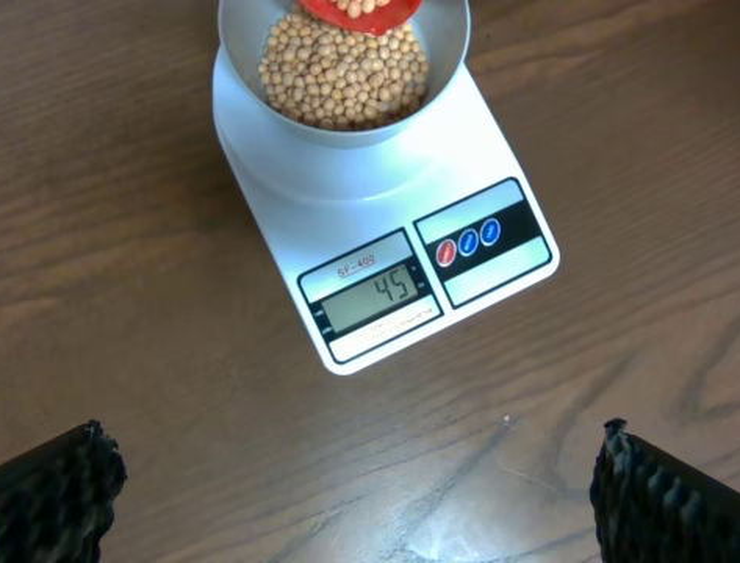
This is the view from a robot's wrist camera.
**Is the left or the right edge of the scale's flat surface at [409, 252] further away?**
the right edge

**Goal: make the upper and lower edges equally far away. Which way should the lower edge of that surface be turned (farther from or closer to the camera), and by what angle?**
turn it 7 deg farther from the camera

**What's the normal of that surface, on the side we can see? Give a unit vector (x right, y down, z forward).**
[0.11, -0.07, -0.99]

